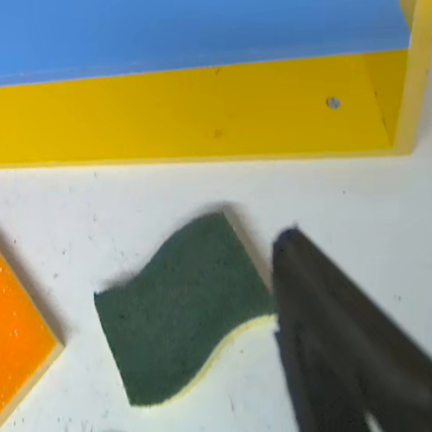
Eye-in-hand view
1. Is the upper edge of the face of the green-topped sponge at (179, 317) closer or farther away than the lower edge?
farther away
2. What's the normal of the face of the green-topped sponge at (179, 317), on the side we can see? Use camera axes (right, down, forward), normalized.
x=-0.12, y=-0.29, z=-0.95
